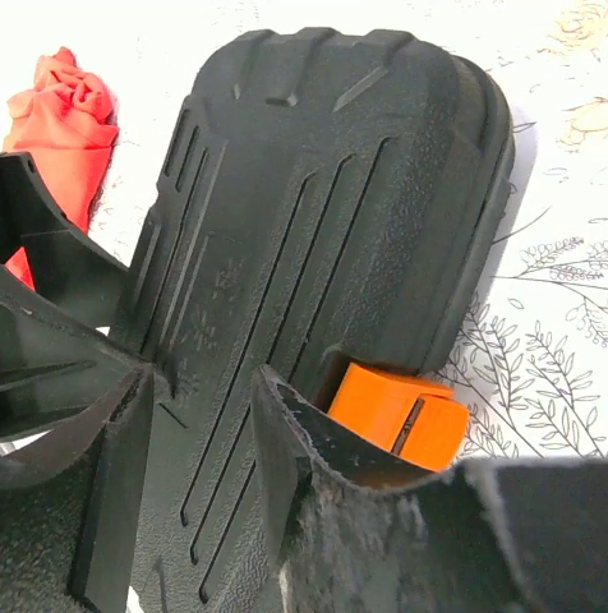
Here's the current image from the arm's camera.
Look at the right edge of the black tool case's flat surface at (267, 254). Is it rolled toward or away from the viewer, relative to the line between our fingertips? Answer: Toward the viewer.
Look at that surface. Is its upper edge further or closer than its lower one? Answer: Further.
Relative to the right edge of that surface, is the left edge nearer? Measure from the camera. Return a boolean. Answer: False
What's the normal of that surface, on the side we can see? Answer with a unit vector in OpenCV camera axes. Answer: [-0.58, -0.12, -0.81]
